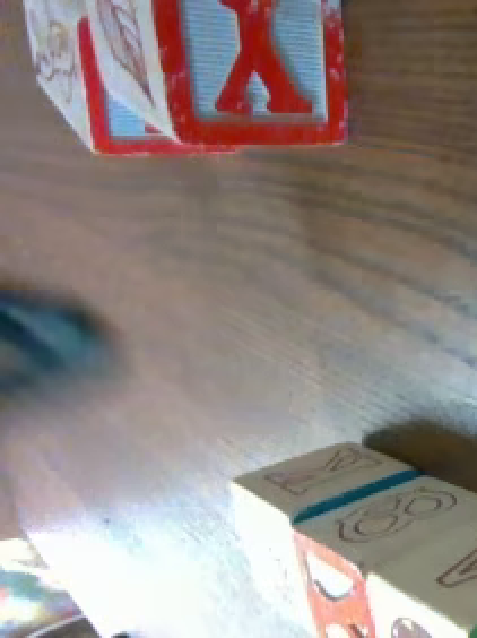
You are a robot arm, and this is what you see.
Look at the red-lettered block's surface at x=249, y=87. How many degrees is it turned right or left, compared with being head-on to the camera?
20° right
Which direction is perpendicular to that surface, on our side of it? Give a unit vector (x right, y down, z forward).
(0.33, 0.29, -0.90)
